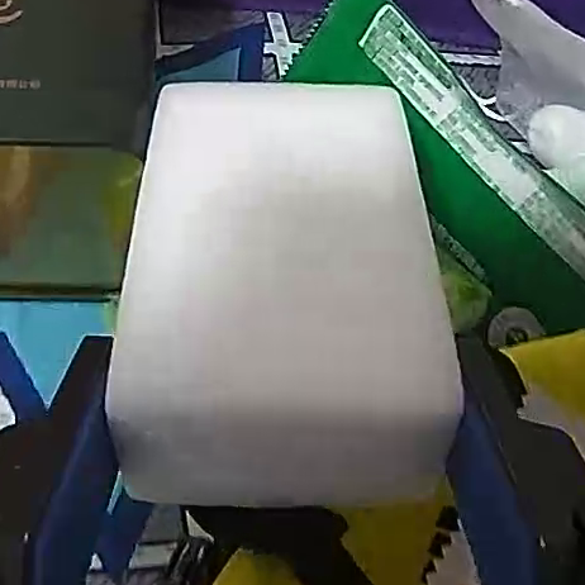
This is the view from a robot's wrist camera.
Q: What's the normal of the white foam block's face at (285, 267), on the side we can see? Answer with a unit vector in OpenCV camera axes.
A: x=0.05, y=-0.65, z=-0.76
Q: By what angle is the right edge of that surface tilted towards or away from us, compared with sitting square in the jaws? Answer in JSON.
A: {"direction": "away", "degrees": 1}
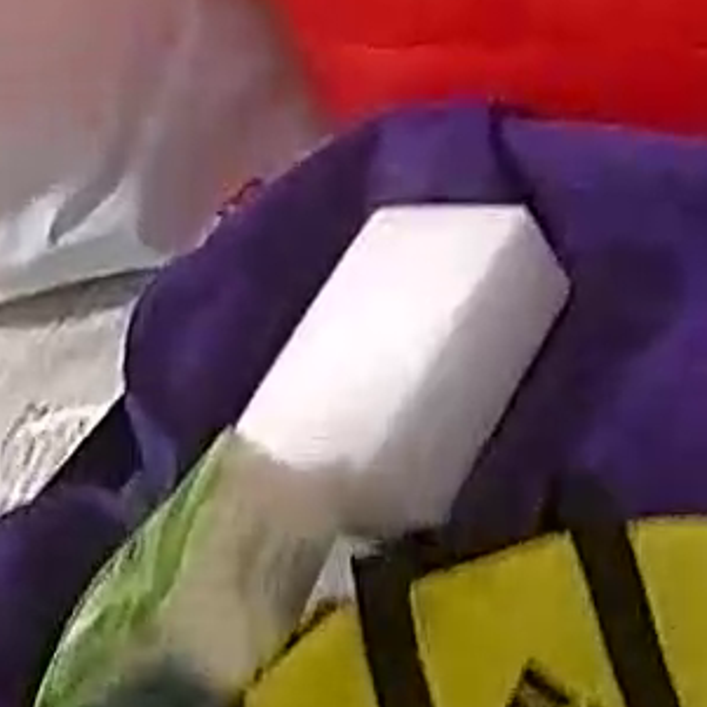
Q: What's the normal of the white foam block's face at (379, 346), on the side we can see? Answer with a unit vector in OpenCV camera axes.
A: x=-0.48, y=-0.63, z=-0.61
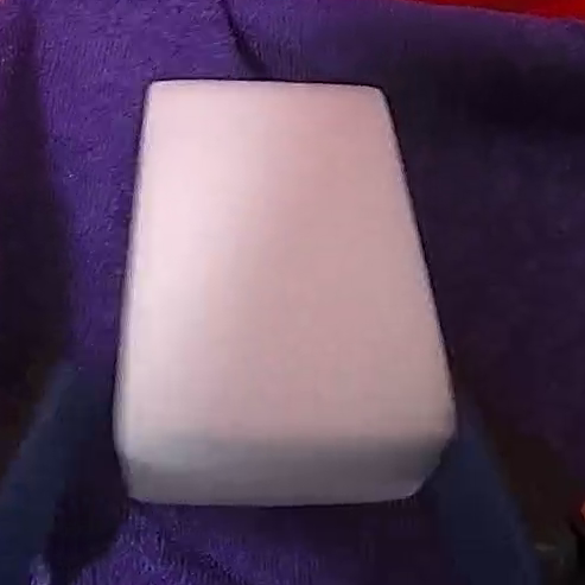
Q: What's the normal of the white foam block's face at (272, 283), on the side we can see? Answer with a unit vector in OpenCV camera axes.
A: x=0.08, y=-0.53, z=-0.84
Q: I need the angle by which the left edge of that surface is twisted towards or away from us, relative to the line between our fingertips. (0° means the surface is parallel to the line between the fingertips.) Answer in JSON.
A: {"direction": "towards", "degrees": 1}
